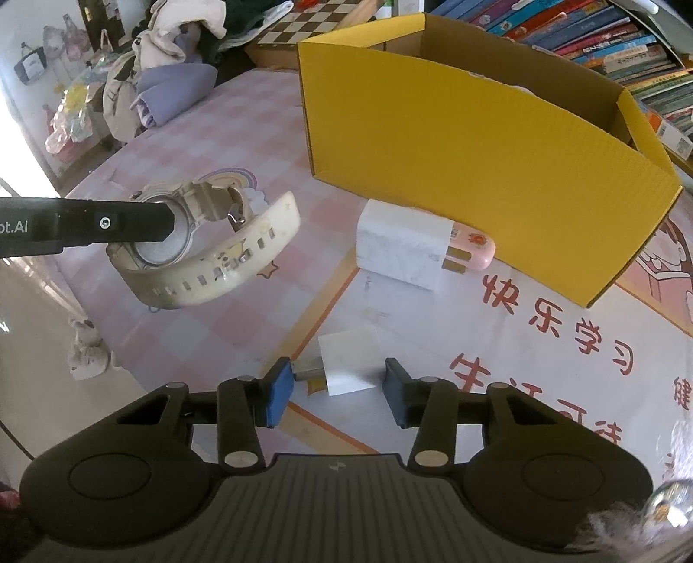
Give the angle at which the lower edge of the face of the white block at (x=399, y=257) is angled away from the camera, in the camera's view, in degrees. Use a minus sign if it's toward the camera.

47

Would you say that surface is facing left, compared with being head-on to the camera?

yep

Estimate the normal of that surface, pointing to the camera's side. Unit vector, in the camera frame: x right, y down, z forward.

x=-0.39, y=0.75, z=-0.54

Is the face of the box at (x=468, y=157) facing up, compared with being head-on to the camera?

nope

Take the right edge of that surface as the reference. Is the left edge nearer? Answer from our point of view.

nope

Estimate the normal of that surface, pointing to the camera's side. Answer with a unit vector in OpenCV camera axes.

x=-0.55, y=0.71, z=-0.44

